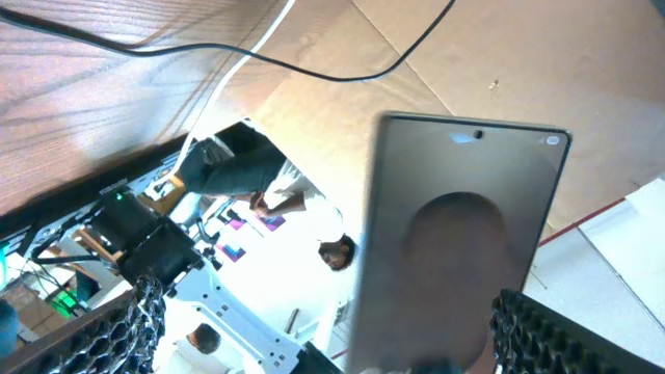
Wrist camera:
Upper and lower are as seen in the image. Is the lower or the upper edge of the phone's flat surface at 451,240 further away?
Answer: lower
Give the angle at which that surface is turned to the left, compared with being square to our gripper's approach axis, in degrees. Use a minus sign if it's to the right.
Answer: -3
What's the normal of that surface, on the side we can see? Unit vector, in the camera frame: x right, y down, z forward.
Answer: [0.05, 0.35, -0.94]
